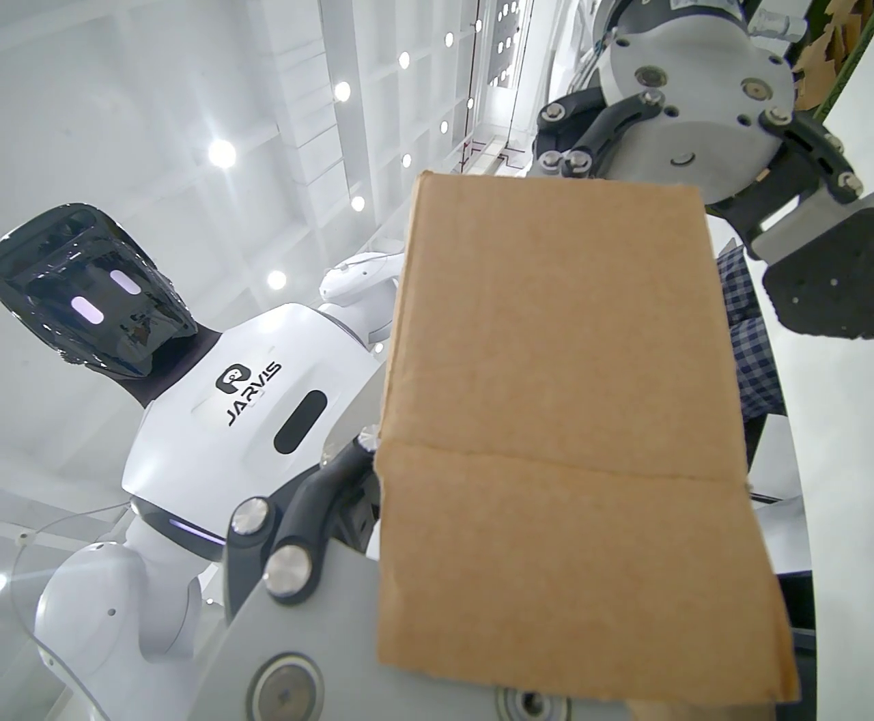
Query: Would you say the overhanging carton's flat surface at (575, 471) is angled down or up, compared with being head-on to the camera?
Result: Up.
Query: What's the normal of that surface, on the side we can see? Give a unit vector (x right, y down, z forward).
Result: x=-0.02, y=-0.45, z=-0.89
